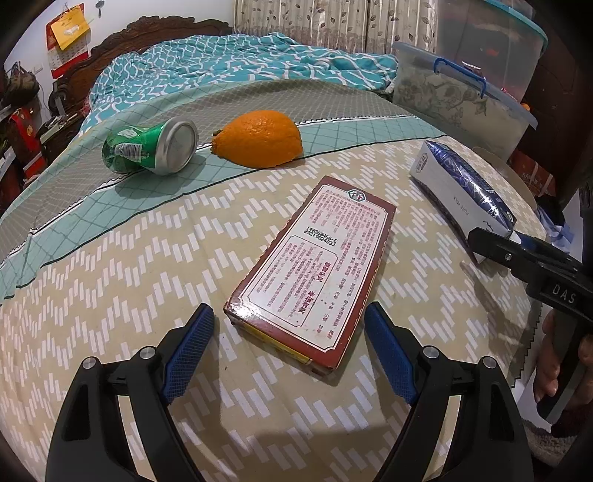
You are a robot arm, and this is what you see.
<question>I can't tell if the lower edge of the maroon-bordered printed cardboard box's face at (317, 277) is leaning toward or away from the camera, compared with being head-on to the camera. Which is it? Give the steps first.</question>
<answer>Normal (right, down, forward): [0.10, -0.61, -0.78]
Result: toward</answer>
